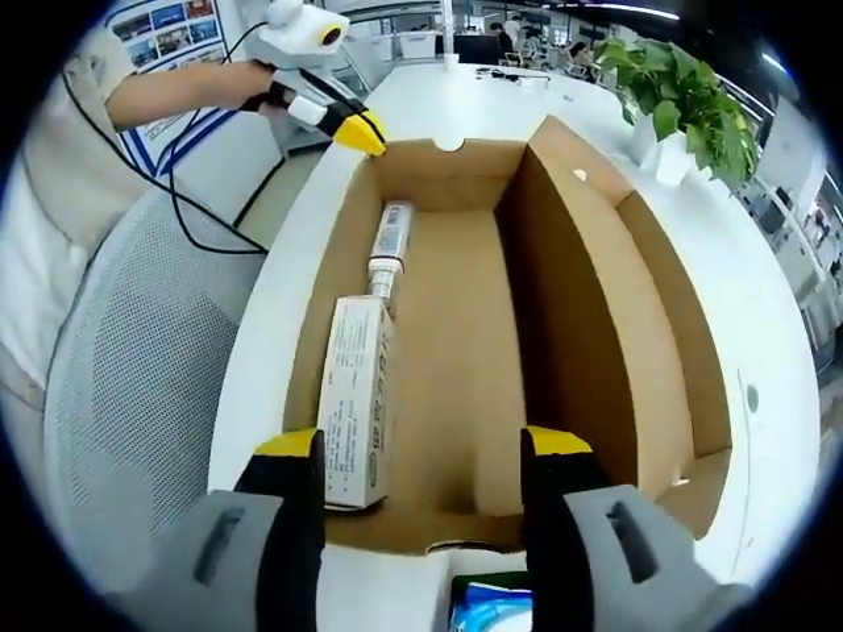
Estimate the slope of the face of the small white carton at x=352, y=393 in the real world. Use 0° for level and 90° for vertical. 2°
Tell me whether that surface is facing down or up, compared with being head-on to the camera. up
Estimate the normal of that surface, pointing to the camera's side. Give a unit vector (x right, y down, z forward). (-0.04, -0.51, -0.86)
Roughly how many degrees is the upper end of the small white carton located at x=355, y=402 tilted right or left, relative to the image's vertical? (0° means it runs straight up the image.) right by 1°
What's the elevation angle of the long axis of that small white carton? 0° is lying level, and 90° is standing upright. 4°
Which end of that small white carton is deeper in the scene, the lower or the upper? upper
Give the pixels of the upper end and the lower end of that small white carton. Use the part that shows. x=360, y=295 and x=358, y=508
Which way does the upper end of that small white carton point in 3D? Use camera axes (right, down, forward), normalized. (-0.05, -0.89, 0.46)
